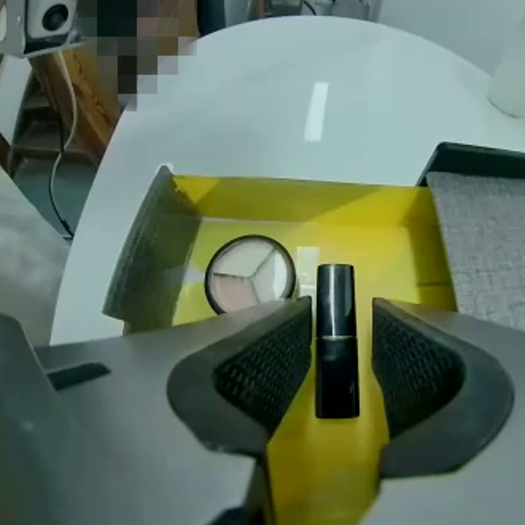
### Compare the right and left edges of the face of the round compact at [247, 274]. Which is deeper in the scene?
Left

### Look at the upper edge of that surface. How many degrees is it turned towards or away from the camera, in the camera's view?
15° away

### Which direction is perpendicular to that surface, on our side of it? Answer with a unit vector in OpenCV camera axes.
x=-0.22, y=-0.29, z=-0.93

